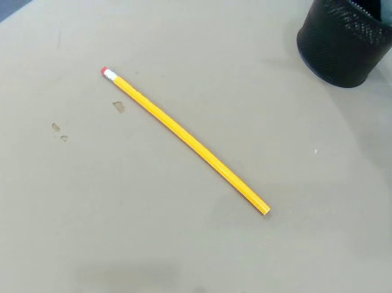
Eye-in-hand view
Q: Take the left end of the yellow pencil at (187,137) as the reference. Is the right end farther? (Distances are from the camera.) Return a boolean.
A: false
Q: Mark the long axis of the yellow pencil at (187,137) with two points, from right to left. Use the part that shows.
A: (267,212) and (102,69)
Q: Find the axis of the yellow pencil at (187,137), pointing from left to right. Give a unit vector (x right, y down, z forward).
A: x=0.73, y=0.65, z=-0.22
